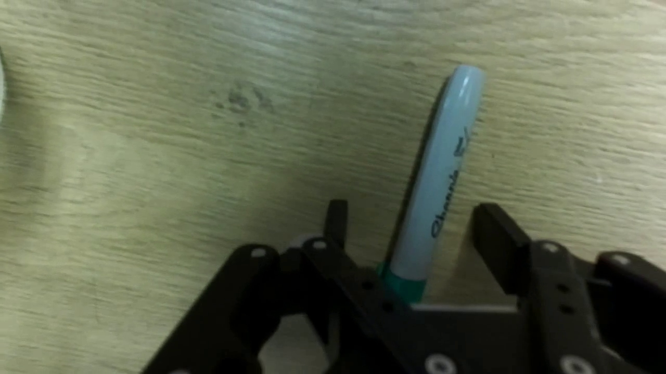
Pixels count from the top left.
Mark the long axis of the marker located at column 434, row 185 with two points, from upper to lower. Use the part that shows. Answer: column 472, row 66 and column 398, row 298
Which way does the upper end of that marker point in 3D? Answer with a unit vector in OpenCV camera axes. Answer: x=0.26, y=-0.95, z=-0.17
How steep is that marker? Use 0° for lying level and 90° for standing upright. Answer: 1 degree.
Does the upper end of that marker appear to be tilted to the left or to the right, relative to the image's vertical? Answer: Right.
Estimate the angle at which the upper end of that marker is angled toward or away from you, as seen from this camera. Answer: Toward by 6 degrees.
